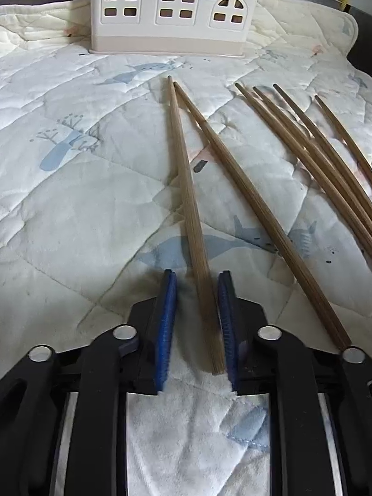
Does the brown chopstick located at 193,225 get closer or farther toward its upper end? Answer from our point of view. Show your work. Ends: upper 168,76; lower 219,374
Axis, lower to upper (right, down, forward): [-0.13, -0.87, 0.47]
Result: Farther
